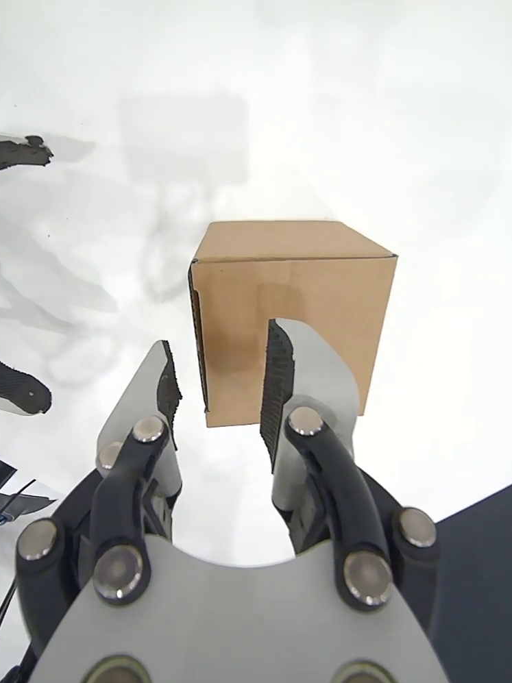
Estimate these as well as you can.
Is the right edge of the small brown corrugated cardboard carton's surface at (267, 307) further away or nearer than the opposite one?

Further away

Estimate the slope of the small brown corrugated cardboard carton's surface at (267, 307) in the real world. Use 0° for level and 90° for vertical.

5 deg

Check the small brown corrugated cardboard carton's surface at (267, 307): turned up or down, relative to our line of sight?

Down

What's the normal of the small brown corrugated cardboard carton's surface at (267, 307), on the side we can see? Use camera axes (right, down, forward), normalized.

[0.11, 0.48, -0.87]

